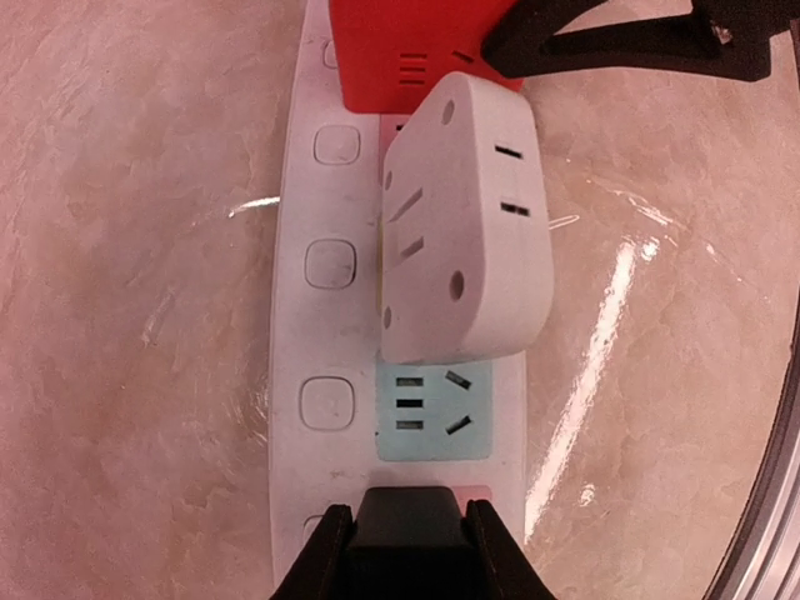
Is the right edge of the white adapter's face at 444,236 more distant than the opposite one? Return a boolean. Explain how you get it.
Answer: Normal (right, down, forward): x=-0.91, y=-0.08, z=-0.40
Result: False
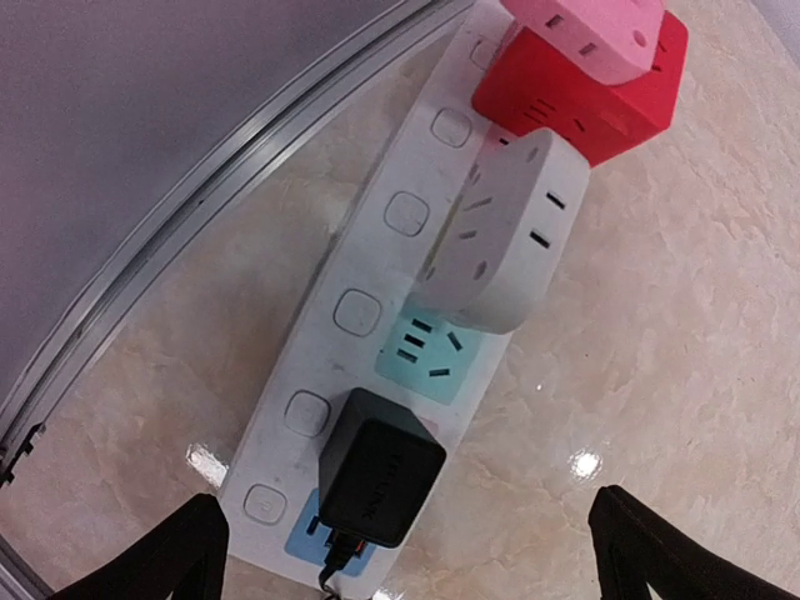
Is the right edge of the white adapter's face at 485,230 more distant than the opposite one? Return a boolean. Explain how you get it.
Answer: Normal (right, down, forward): x=-0.84, y=-0.46, z=-0.29
Result: False
